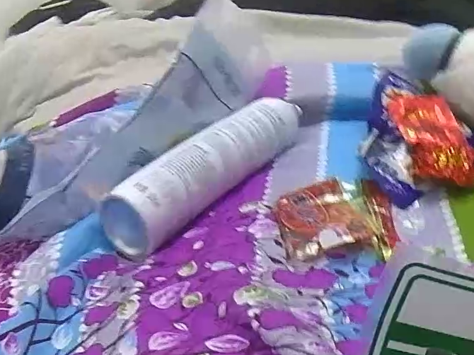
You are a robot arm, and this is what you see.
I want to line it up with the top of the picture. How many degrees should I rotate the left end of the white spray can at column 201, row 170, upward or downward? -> Turn it upward by 35 degrees.
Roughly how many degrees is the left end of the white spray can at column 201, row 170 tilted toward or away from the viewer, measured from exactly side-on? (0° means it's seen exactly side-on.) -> Toward the viewer by 42 degrees.
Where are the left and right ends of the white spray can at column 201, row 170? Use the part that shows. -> column 109, row 242 and column 300, row 108
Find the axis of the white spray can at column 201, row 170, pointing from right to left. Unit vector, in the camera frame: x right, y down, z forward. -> (-0.60, 0.43, -0.67)
